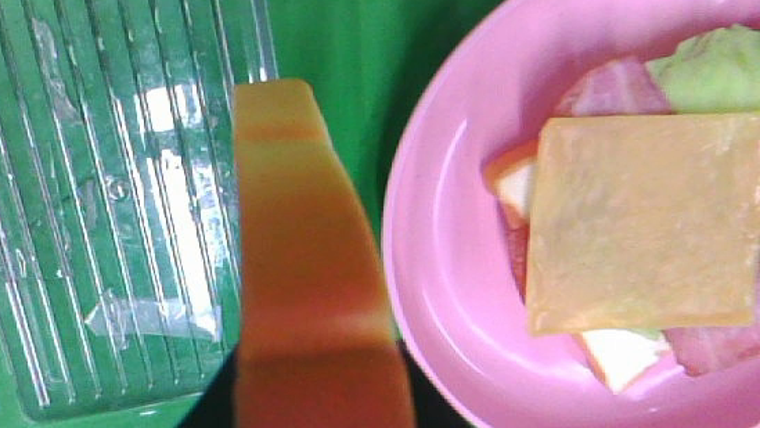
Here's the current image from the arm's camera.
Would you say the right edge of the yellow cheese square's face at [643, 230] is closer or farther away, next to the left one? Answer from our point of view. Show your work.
Normal (right, down, forward): x=0.12, y=0.22, z=-0.97
Result: farther away
